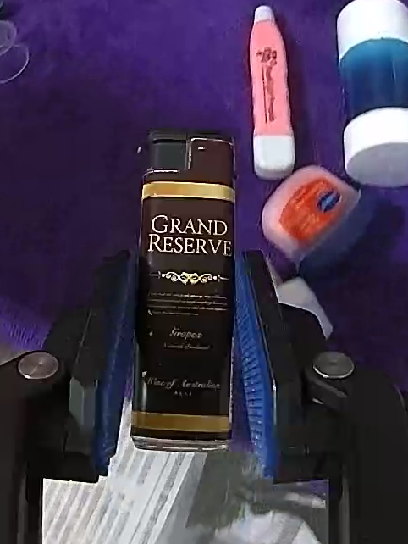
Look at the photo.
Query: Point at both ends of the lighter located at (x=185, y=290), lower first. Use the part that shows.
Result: (x=179, y=448) and (x=190, y=131)
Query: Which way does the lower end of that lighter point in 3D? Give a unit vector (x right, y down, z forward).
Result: (-0.03, 0.99, -0.13)
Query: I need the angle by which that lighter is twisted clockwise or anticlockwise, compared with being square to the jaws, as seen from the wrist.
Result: Clockwise by 3 degrees
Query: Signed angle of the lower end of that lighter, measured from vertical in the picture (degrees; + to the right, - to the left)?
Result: -2
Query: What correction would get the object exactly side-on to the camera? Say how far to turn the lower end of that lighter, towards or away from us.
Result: Turn it away from us by 6 degrees
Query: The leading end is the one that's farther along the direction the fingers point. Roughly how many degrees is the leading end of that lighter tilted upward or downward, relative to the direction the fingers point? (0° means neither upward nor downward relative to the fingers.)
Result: Upward by 52 degrees
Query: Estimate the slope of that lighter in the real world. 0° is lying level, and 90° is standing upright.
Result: 9 degrees
